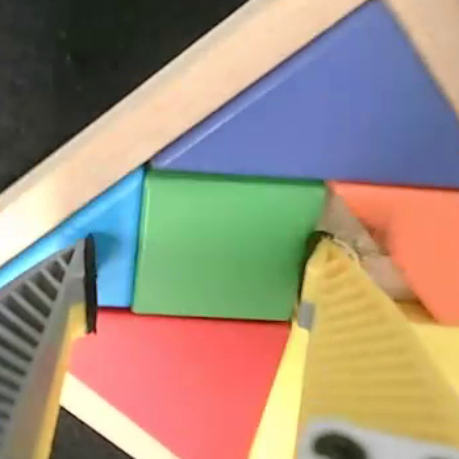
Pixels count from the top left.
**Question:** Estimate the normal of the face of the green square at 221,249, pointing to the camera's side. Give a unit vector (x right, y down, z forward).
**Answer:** x=0.16, y=0.58, z=-0.80

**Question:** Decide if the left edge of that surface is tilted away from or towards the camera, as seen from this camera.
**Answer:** Towards the camera

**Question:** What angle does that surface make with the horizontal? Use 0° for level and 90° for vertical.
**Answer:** 1 degree

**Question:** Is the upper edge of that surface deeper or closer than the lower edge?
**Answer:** Closer

